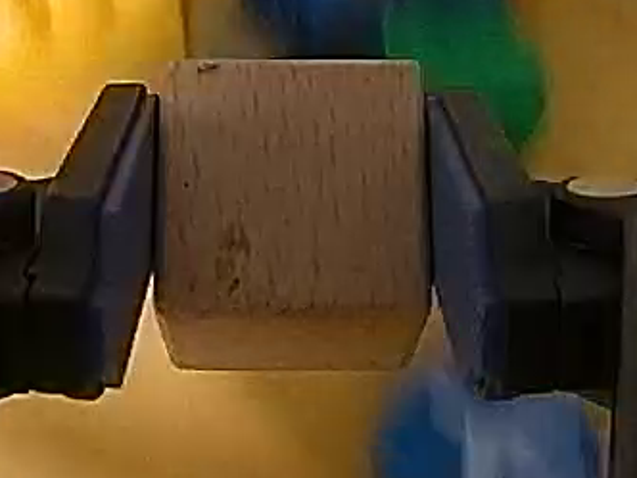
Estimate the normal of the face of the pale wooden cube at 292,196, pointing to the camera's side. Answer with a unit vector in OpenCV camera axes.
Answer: x=-0.08, y=-0.17, z=-0.98
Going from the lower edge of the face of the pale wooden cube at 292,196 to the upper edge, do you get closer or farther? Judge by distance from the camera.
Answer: farther
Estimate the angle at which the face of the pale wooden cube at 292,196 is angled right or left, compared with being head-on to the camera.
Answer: left by 5 deg
